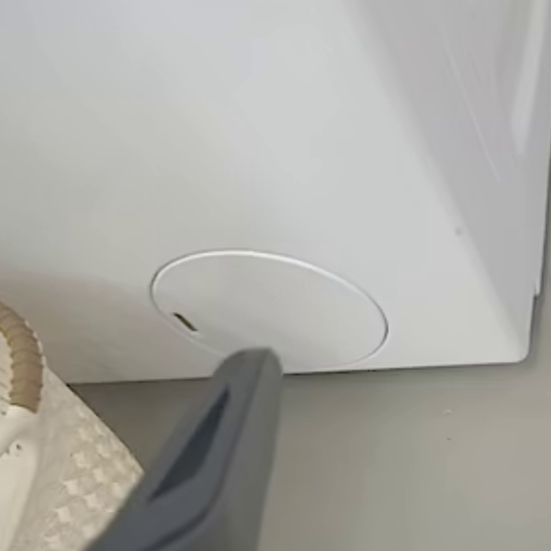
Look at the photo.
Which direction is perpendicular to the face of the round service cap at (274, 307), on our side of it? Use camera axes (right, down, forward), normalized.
[-0.20, 0.85, -0.50]

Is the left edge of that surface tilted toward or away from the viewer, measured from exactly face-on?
Away.

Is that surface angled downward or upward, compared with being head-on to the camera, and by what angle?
62 deg down.

